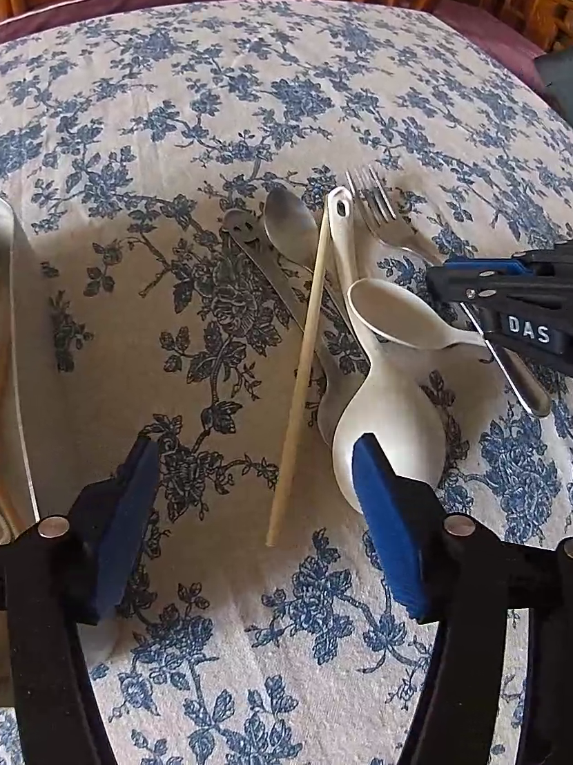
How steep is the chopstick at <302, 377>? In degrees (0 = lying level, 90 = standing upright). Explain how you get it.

Ends: lower <271, 547>; upper <328, 206>
Axis, upper to lower (right, down, forward): [-0.17, 0.93, -0.32]
Up: [0.13, -0.37, -0.92]
Result: 4°

